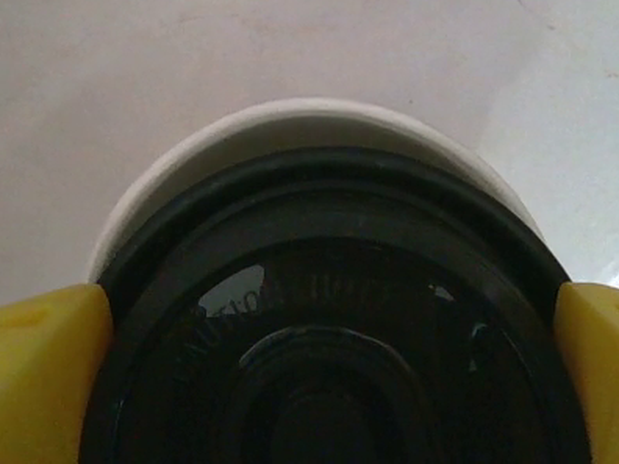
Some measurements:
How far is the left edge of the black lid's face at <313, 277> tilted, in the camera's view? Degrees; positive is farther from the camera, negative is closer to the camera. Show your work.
Normal (right, down, forward): [-0.03, 0.15, -0.99]
Result: 2
